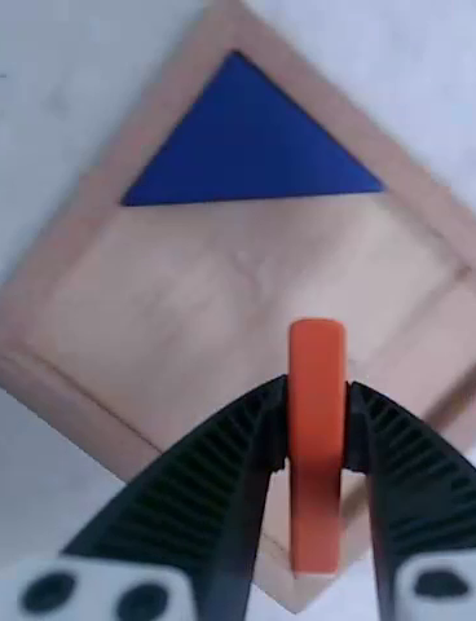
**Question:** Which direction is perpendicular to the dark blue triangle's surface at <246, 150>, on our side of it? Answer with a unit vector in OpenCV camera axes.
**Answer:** [-0.17, 0.23, -0.96]

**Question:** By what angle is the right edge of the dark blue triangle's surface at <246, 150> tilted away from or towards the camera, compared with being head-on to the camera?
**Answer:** towards the camera by 9°

